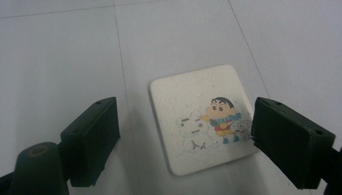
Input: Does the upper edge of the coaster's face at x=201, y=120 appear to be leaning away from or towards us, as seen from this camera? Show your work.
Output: Normal (right, down, forward): x=0.05, y=-0.34, z=-0.94
Result: Away.
